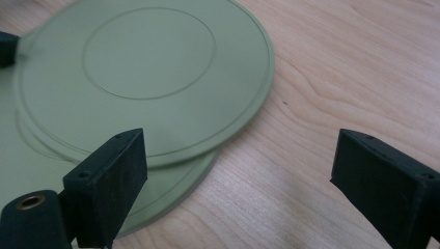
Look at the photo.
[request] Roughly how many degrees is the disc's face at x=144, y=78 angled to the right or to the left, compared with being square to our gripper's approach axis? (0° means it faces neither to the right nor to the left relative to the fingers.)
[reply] 5 degrees to the right
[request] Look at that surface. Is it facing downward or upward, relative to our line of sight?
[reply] upward
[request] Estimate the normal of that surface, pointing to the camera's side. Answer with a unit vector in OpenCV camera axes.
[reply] x=0.07, y=-0.45, z=-0.89
